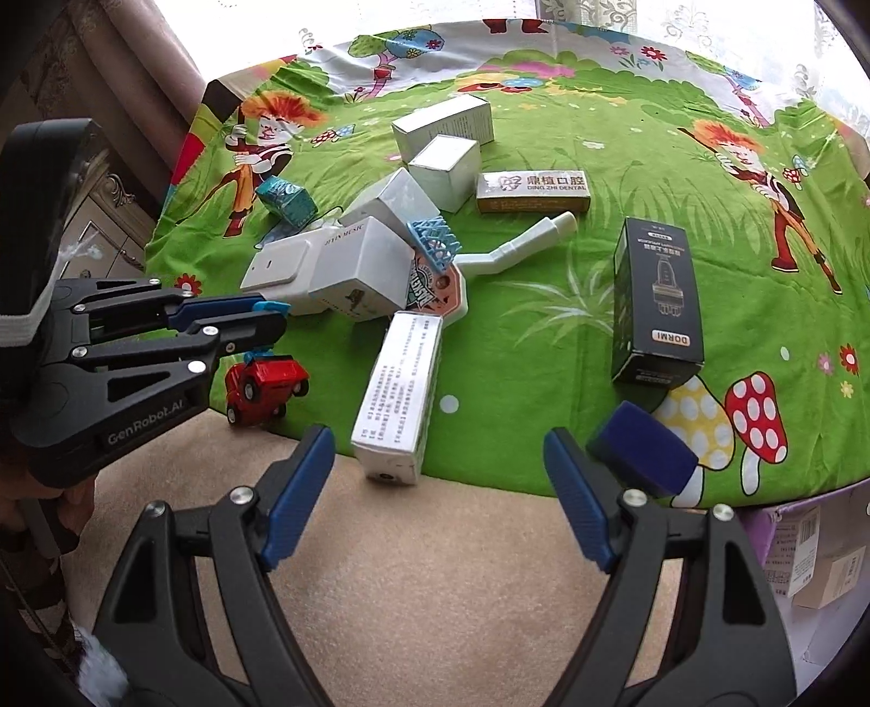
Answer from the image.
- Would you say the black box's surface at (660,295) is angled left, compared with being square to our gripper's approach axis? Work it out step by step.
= Normal (right, down, forward): [-0.23, -0.39, -0.89]
Fingers: [0.01, -0.30, 0.95]
Result: Yes
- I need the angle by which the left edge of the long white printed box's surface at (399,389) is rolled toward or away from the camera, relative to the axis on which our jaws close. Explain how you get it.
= Normal (right, down, forward): [-0.01, -0.68, -0.73]
Line between the fingertips: [1.00, 0.00, -0.01]
Result: 0 degrees
